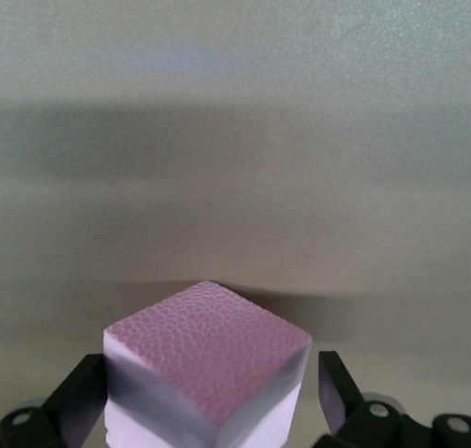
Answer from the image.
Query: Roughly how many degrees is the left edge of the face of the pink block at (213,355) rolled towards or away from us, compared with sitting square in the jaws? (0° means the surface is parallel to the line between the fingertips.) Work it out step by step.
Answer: Normal (right, down, forward): x=0.11, y=-0.90, z=-0.43
Line between the fingertips: x=1.00, y=-0.01, z=0.00
Result: towards us by 7 degrees
